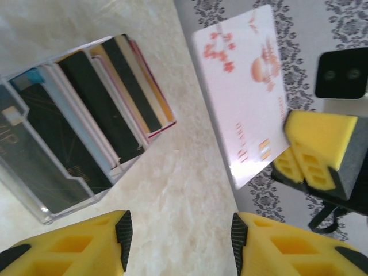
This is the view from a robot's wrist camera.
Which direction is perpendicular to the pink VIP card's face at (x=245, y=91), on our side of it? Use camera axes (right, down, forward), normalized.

(0.56, 0.16, -0.81)

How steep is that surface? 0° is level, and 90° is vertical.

36 degrees.

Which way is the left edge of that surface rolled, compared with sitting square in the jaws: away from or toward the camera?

Toward.

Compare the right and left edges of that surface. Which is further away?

Right.

